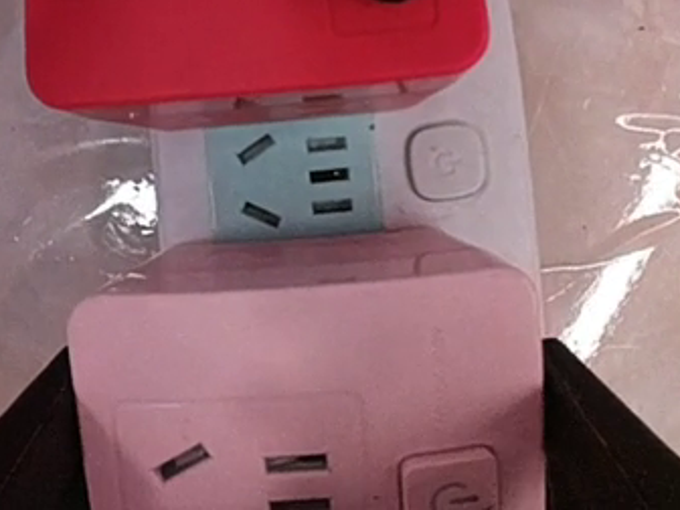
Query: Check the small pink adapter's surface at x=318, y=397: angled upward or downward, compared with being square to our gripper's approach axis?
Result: upward
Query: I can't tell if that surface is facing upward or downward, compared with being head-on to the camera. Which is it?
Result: downward
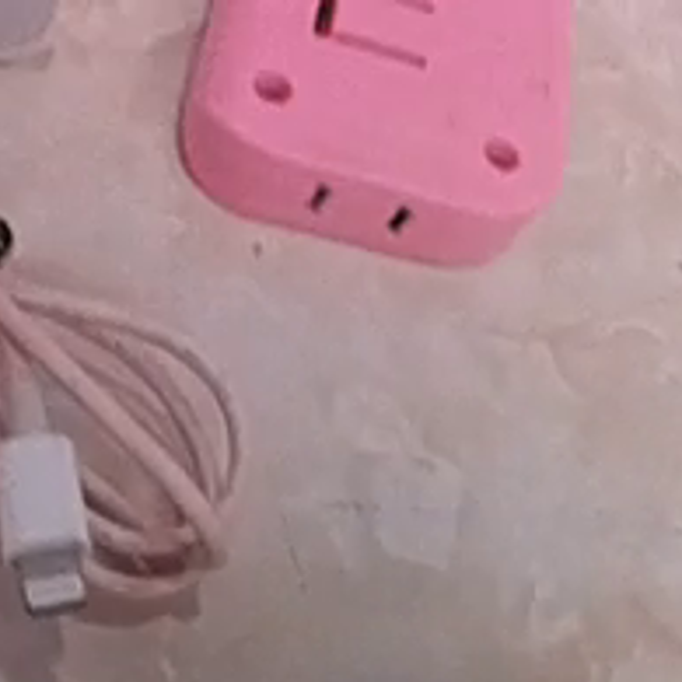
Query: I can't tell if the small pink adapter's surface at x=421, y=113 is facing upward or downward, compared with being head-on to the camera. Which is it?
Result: upward
